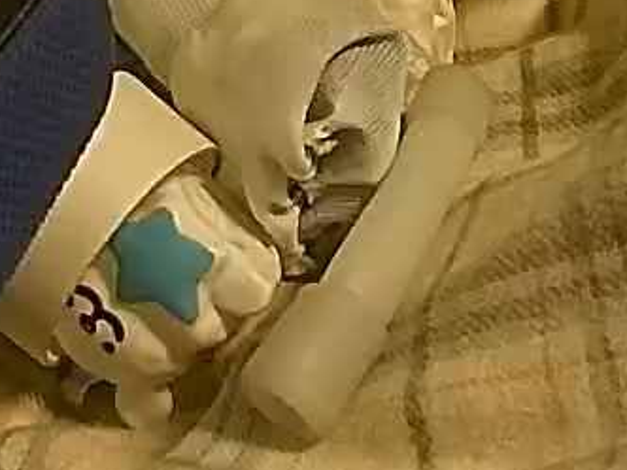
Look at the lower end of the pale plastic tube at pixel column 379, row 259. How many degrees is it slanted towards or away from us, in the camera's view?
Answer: 38° towards us
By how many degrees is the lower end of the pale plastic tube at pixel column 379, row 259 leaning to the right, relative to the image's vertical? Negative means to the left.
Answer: -31
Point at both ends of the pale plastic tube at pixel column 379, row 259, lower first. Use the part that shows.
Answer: column 272, row 435 and column 485, row 79
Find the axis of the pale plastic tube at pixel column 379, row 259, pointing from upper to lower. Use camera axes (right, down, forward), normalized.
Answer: [-0.45, 0.68, -0.59]
